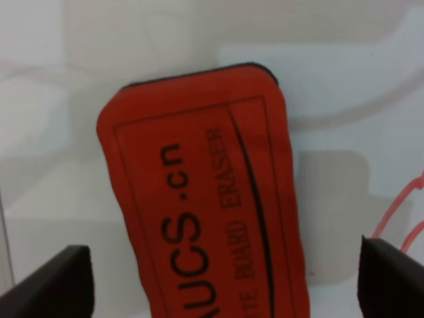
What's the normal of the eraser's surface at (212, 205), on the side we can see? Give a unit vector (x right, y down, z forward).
x=0.00, y=0.38, z=-0.92
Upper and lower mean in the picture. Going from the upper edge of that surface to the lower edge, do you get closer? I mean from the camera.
Nope.
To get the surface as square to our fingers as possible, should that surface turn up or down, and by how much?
0 degrees.
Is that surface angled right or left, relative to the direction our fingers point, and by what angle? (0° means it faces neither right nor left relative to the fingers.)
0 degrees.
